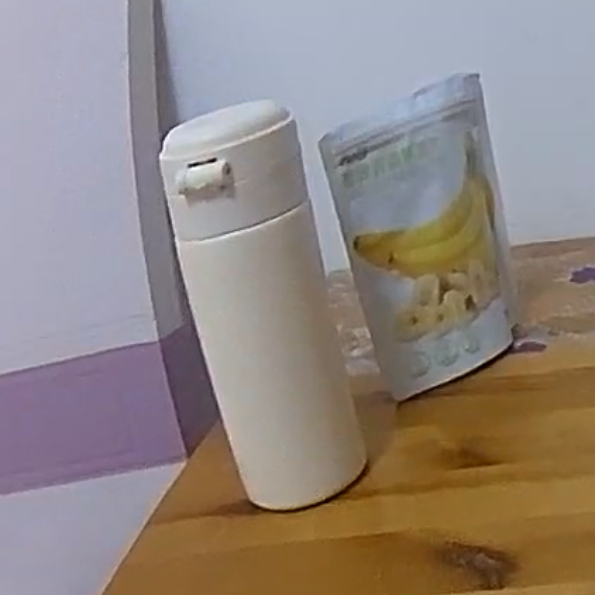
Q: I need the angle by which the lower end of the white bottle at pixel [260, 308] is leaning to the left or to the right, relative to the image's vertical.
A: 14° right
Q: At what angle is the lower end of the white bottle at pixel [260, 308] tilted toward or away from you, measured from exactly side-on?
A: 20° away
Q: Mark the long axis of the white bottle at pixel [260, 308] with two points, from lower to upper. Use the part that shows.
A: [317, 502] and [217, 110]
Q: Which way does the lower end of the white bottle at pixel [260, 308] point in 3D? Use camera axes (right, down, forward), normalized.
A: x=0.25, y=0.91, z=0.33
